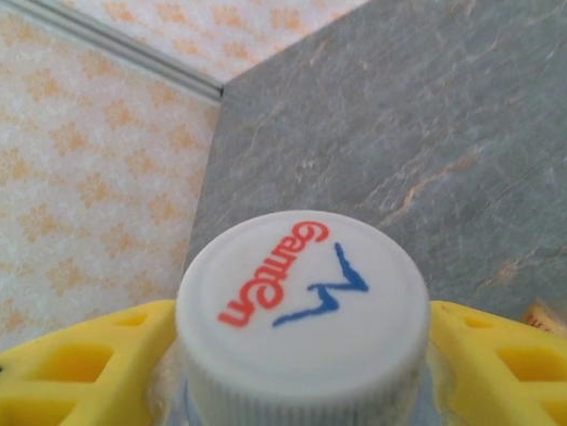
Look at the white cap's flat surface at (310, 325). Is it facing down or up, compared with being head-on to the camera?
up

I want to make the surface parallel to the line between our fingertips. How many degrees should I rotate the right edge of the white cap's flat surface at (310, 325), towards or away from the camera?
0 degrees

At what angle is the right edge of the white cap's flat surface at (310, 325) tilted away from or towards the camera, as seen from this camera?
0 degrees

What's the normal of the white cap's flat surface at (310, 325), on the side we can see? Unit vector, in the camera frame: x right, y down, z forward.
x=-0.04, y=-0.76, z=-0.65

